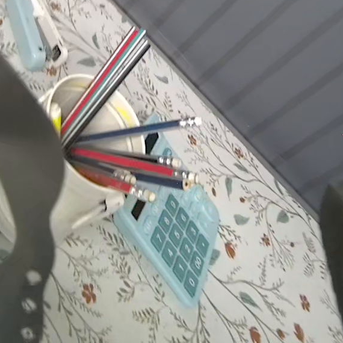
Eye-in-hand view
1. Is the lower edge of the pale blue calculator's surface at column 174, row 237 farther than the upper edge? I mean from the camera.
no
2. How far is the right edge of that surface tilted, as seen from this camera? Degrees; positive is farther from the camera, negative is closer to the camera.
47
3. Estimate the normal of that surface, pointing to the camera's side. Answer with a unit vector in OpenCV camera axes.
(0.70, -0.33, -0.63)
